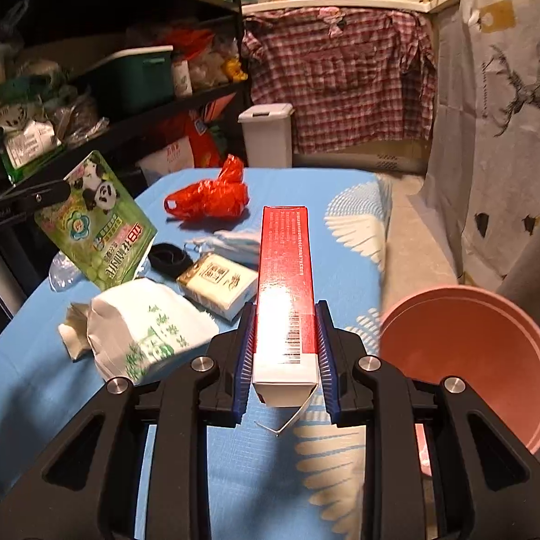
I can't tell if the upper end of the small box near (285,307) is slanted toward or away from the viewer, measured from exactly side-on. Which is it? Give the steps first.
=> Ends: upper (283,206); lower (287,406)
Axis, lower to upper (right, down, forward): [0.02, -0.80, 0.60]
Result: away
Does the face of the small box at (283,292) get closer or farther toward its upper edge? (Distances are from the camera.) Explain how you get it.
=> Normal (right, down, forward): [-0.05, -0.61, -0.79]
Result: farther
